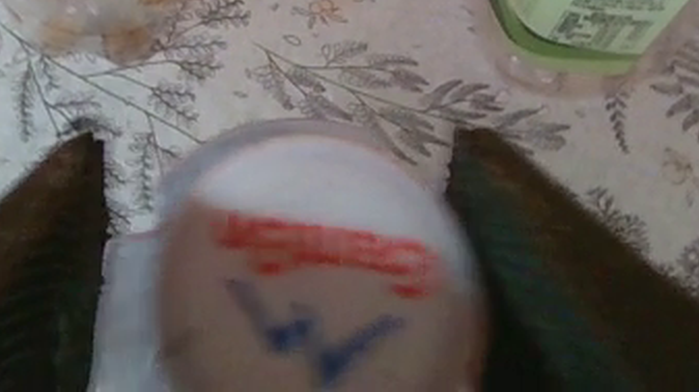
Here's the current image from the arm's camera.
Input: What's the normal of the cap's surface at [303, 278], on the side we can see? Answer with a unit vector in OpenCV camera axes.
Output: x=0.12, y=-0.14, z=-0.98
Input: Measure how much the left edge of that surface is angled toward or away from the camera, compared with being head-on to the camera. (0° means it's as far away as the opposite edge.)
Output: Toward by 4 degrees.
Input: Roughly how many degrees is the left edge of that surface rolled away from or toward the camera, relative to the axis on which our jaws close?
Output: Toward by 2 degrees.
